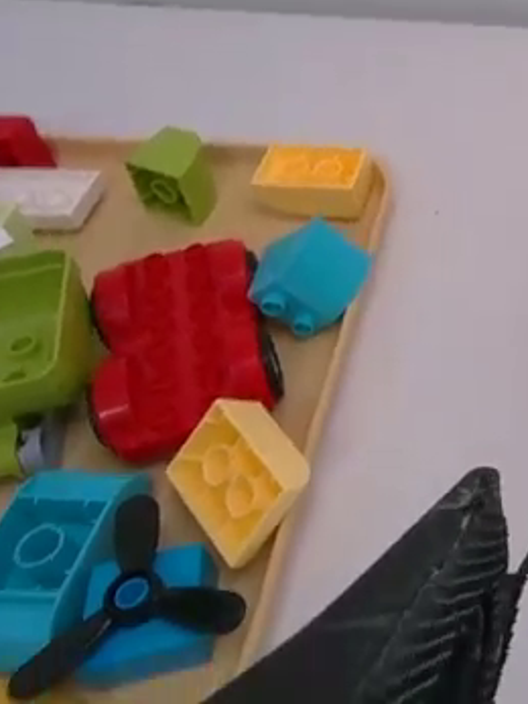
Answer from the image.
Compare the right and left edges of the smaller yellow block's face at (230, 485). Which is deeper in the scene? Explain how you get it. Normal (right, down, forward): (-0.55, -0.25, -0.79)
Result: left
